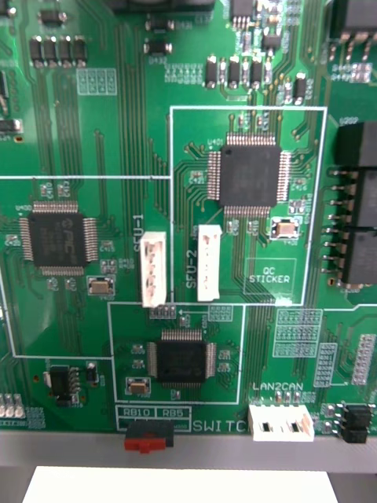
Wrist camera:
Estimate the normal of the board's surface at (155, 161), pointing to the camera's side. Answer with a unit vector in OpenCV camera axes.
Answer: x=-0.01, y=0.29, z=-0.96
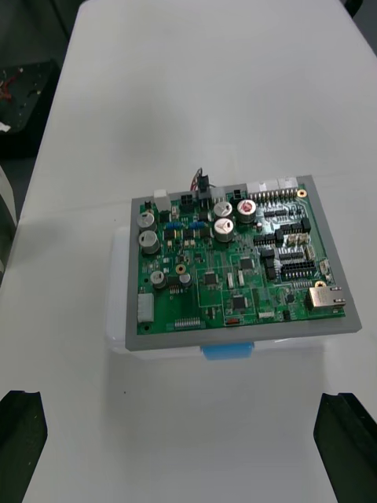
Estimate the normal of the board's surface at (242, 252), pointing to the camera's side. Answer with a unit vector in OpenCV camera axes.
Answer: x=-0.15, y=-0.46, z=-0.87
